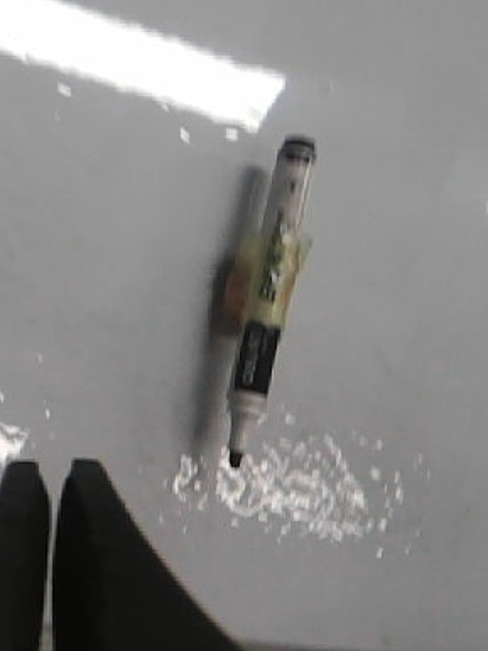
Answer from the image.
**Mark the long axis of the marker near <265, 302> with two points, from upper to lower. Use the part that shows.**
<297, 136> and <235, 467>

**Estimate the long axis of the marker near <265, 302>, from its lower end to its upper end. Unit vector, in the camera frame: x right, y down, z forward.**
[0.19, -0.97, 0.18]

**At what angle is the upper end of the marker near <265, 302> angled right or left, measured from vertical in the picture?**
11° right.

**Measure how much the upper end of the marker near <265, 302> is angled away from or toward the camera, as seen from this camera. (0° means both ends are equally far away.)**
13° away.

